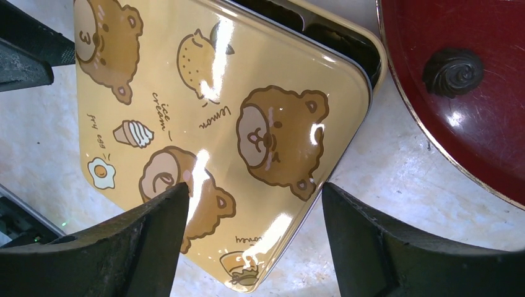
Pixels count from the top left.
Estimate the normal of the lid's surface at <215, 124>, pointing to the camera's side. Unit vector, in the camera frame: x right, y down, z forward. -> x=-0.38, y=0.34, z=-0.86
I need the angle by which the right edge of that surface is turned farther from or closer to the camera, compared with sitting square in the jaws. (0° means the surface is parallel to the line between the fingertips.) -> closer by 23°
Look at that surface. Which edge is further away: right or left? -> left
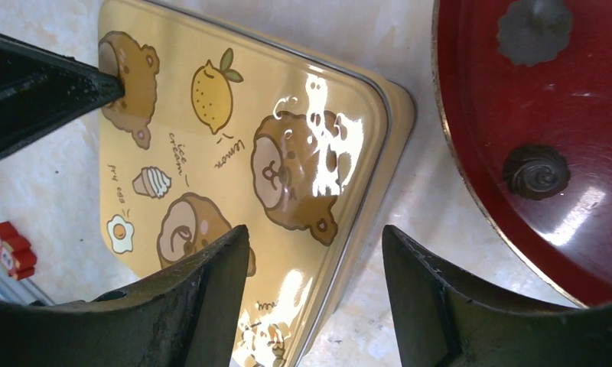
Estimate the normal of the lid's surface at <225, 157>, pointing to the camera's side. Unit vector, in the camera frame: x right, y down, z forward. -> x=-0.49, y=0.23, z=-0.84
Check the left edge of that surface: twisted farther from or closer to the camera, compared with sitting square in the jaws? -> farther
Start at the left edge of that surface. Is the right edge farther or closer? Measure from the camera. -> closer
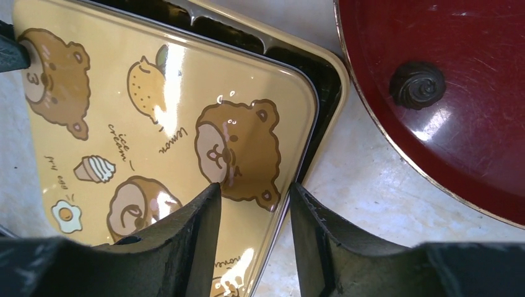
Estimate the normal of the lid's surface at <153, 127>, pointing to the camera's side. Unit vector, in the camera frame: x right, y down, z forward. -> x=-0.26, y=0.34, z=-0.91
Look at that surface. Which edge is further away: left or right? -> left
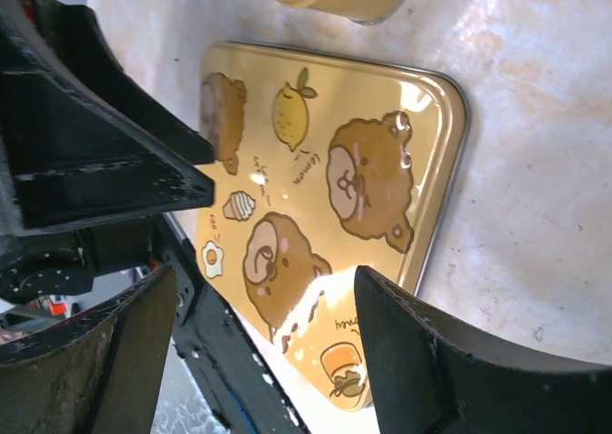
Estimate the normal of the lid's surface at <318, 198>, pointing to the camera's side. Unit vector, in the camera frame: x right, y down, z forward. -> x=-0.71, y=0.19, z=-0.68
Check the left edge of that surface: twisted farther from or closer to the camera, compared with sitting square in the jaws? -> farther
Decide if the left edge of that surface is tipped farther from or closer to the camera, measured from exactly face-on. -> farther
